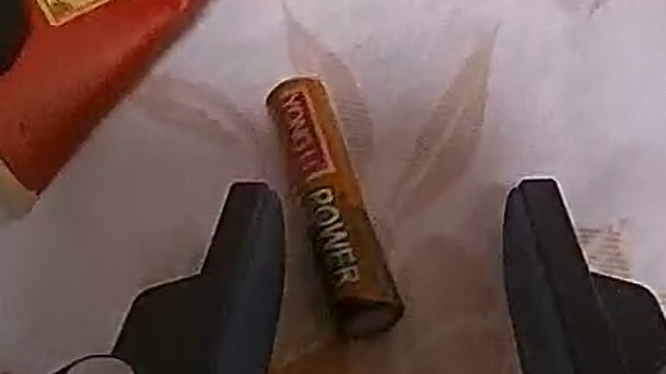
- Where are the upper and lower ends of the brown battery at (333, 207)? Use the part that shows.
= (291, 79) and (377, 335)
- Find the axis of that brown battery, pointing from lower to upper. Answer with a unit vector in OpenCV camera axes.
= (-0.27, -0.82, 0.50)
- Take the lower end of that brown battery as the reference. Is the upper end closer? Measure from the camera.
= No.
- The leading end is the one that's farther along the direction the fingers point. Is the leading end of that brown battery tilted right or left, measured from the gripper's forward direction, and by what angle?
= Left by 20°.
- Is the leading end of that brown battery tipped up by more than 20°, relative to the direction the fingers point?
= Yes.
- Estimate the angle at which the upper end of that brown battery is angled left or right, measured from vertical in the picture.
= Left by 19°.
